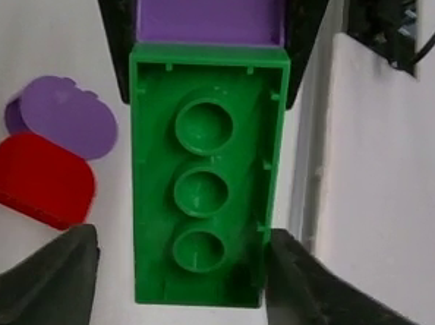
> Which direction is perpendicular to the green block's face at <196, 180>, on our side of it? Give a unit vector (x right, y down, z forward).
[0.02, 0.42, -0.91]
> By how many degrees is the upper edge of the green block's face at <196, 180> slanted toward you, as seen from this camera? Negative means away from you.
26
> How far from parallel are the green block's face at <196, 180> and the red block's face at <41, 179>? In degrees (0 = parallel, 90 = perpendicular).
48°
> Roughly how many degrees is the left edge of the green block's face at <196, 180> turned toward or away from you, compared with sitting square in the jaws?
0°
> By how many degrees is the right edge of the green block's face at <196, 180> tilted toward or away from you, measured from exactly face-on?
0°
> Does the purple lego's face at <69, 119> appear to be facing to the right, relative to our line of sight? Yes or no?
yes
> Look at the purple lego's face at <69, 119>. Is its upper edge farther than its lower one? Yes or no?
yes
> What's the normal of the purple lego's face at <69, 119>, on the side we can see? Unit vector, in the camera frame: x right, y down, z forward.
[0.60, -0.17, -0.78]
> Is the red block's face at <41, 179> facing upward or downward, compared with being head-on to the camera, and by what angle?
upward by 7°
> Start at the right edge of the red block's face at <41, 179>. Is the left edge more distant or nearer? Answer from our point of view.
nearer
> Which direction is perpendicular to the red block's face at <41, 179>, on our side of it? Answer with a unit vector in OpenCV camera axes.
[0.60, -0.14, -0.79]
